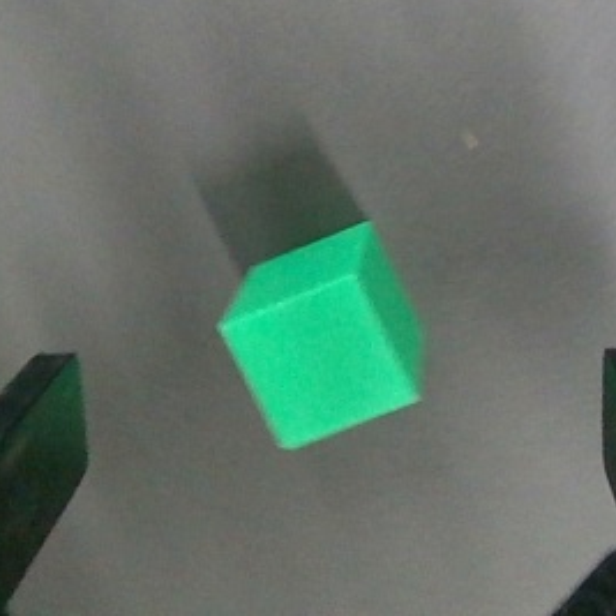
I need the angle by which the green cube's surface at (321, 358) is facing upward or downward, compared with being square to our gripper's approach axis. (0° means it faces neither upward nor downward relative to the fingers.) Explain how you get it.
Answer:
Normal (right, down, forward): [-0.15, 0.39, -0.91]
Fingers: [0.10, -0.34, 0.94]
Result: 3 degrees downward
